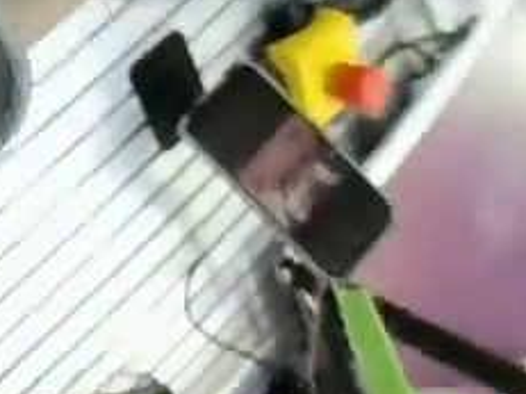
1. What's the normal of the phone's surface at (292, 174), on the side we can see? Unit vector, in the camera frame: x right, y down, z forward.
x=0.35, y=-0.20, z=-0.92
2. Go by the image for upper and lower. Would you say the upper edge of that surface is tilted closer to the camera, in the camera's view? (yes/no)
no
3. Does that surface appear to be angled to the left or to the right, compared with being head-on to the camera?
right
